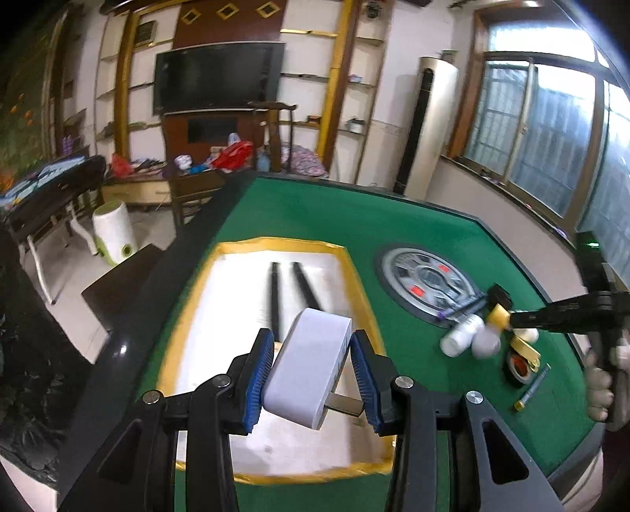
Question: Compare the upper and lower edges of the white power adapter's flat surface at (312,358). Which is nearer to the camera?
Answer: Lower

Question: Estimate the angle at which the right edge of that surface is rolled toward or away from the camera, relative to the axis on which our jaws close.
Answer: Toward by 2°

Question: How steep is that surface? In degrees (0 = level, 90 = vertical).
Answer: 13°

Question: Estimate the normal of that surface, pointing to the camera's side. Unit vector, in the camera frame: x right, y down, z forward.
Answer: x=-0.02, y=-0.74, z=-0.67

